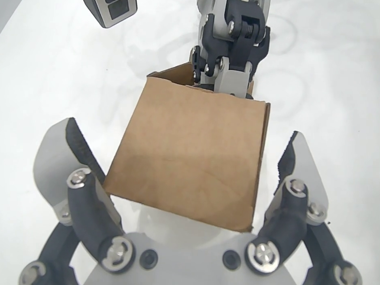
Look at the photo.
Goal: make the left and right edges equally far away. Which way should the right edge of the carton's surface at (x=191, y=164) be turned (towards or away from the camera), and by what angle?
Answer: 0 degrees.
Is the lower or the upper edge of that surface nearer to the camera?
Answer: The lower edge.
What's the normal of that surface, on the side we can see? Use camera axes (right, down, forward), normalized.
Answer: [-0.01, -0.31, -0.95]
